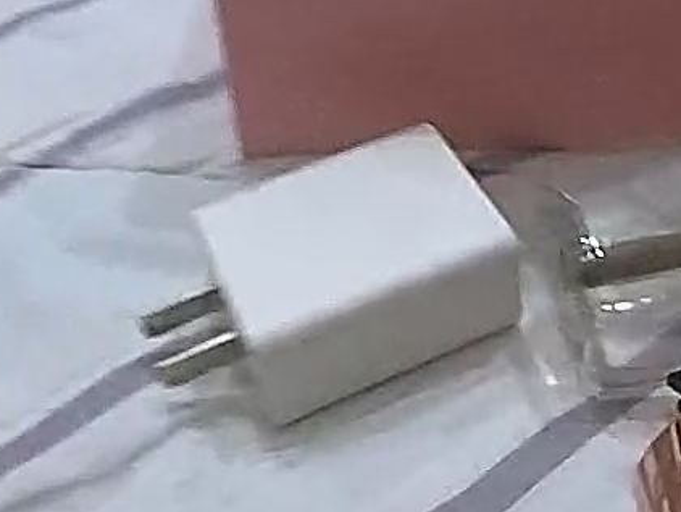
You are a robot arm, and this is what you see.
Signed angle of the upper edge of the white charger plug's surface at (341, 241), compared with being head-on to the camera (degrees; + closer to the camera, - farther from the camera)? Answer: -44
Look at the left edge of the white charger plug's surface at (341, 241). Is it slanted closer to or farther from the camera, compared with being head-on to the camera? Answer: farther from the camera
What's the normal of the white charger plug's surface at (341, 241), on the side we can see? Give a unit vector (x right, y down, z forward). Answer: (-0.13, -0.68, -0.72)
